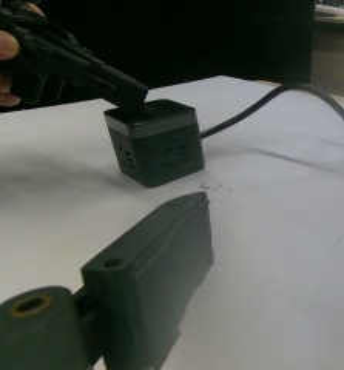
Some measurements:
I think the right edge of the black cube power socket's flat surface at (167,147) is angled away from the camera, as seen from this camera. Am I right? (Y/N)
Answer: Y
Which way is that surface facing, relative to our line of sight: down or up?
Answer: down
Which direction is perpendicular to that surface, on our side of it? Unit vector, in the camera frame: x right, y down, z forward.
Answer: (0.40, 0.31, -0.86)
